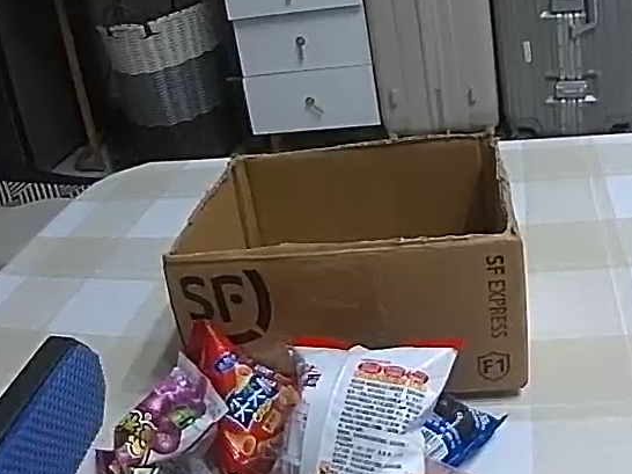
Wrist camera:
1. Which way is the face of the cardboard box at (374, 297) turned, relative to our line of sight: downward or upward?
down
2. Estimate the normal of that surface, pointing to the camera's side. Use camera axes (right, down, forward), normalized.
(-0.19, 0.46, -0.87)
